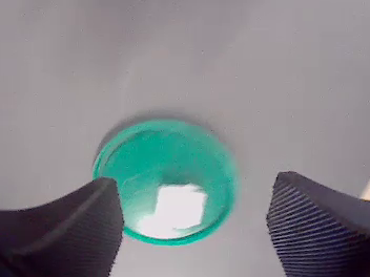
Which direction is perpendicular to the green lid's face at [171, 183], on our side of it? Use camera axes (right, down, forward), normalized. (0.14, 0.11, -0.98)
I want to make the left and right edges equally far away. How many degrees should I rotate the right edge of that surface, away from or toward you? turn it 6 degrees toward me
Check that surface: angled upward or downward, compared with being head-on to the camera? downward
